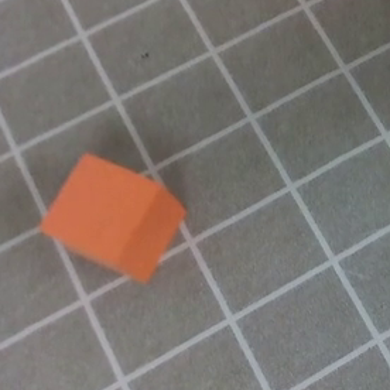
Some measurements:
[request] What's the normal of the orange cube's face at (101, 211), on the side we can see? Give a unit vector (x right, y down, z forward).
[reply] x=-0.28, y=-0.33, z=-0.90
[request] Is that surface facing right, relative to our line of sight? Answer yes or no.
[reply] No
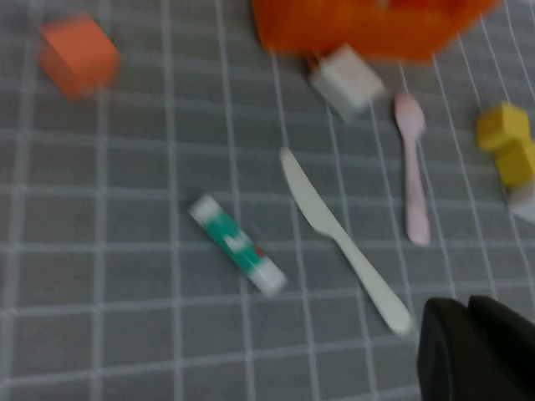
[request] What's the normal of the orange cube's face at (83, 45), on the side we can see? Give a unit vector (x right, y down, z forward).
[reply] x=0.40, y=-0.43, z=-0.81
